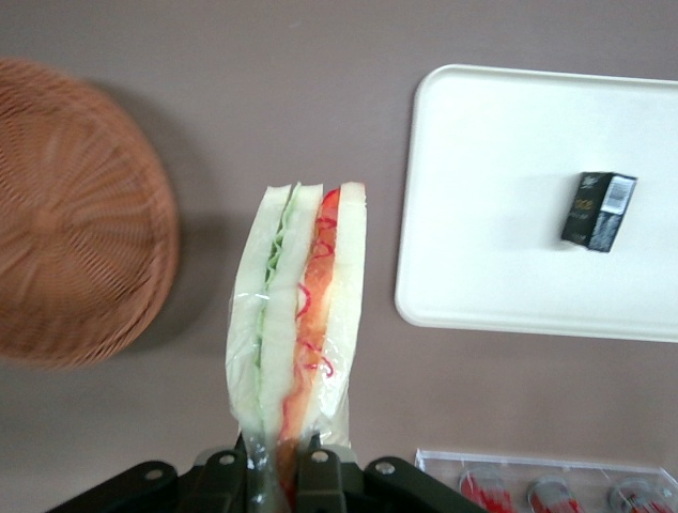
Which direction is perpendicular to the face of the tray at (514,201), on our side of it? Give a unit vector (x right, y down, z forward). [-0.01, 0.22, -0.98]
